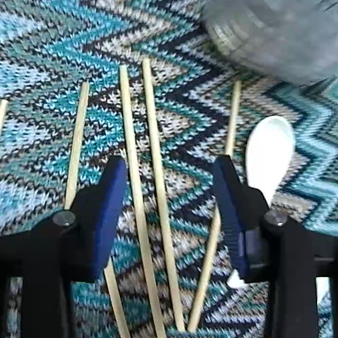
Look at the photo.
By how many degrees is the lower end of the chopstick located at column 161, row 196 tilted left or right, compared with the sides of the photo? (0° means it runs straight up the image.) right by 7 deg
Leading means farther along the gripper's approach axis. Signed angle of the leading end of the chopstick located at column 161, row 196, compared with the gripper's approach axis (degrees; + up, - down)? 54
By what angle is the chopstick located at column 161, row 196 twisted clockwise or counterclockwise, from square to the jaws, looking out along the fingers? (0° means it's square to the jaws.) counterclockwise by 9 deg
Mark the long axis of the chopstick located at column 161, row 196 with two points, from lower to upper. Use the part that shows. column 181, row 331 and column 145, row 57
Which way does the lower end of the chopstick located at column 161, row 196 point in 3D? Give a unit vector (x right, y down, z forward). [0.13, 0.99, -0.08]
